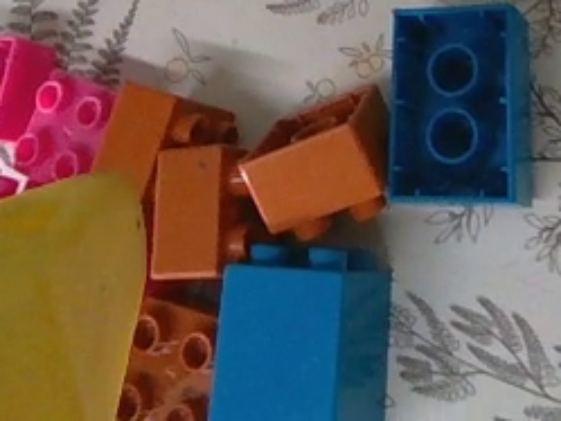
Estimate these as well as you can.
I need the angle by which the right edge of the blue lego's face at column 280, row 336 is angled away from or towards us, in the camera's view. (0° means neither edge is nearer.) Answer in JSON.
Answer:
{"direction": "towards", "degrees": 27}
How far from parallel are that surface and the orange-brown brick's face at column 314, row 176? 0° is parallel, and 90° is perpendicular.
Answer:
28°
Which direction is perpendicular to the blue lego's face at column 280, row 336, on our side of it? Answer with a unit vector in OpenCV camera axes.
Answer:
[-0.46, -0.08, -0.89]
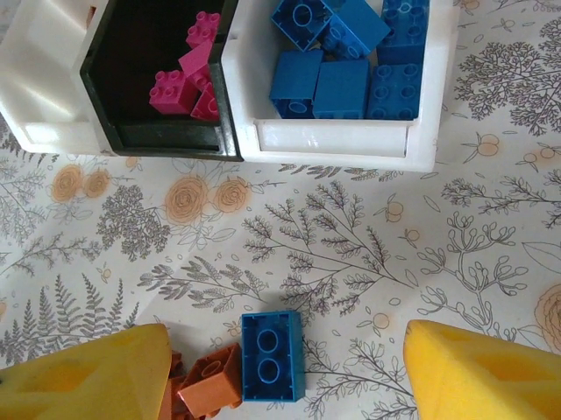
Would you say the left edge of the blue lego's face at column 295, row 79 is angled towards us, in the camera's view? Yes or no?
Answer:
No
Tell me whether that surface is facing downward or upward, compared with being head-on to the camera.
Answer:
Up
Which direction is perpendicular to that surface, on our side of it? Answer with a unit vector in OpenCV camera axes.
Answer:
[-0.34, -0.27, -0.90]
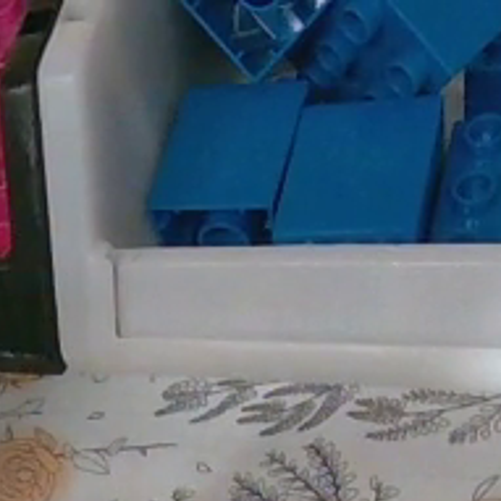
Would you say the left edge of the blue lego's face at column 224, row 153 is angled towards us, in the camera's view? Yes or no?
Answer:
No
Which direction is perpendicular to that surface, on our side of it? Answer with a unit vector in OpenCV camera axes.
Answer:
[-0.22, -0.59, -0.77]
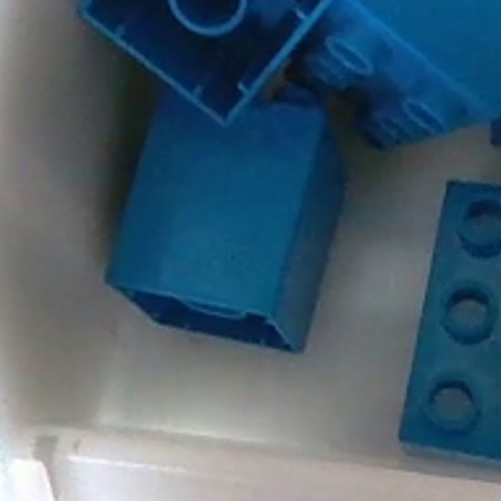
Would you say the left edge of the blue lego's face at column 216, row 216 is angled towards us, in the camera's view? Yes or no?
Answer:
No
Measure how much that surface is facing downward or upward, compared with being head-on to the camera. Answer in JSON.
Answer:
{"direction": "up", "degrees": 19}
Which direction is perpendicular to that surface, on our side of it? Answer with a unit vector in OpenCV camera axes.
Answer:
[-0.21, -0.28, -0.94]
